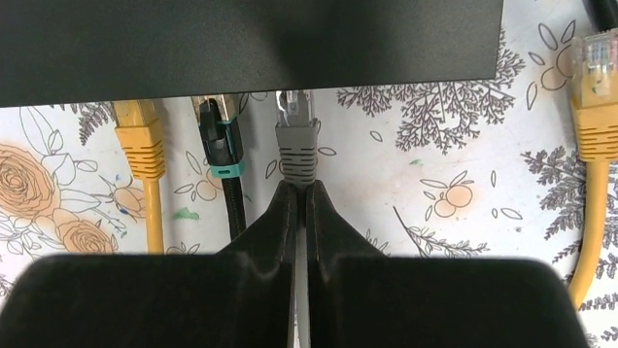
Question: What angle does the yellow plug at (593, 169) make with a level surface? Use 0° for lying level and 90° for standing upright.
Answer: 5°.

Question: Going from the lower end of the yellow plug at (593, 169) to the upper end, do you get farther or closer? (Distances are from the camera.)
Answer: Closer.

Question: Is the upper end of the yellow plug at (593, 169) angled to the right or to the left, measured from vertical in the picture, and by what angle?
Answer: 0°.

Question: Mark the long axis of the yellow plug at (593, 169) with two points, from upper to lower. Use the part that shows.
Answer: (593, 32) and (593, 312)

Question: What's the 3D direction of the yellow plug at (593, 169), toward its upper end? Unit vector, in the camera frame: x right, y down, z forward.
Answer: [-0.33, -0.79, -0.52]

